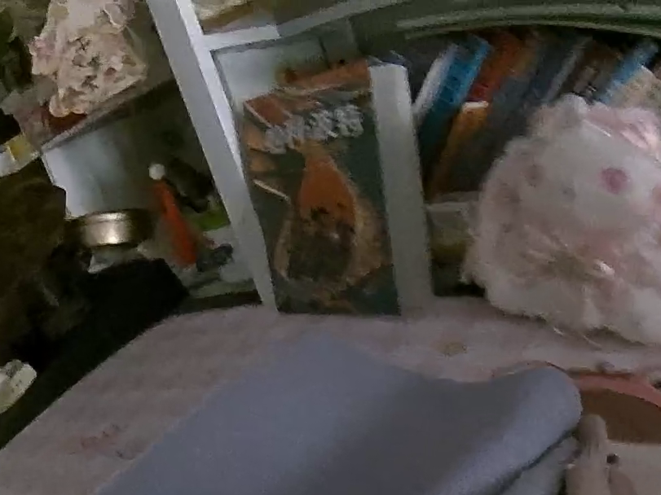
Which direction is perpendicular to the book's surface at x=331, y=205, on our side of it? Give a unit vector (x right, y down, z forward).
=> (-0.70, 0.16, -0.70)
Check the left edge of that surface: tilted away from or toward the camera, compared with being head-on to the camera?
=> Away from the camera
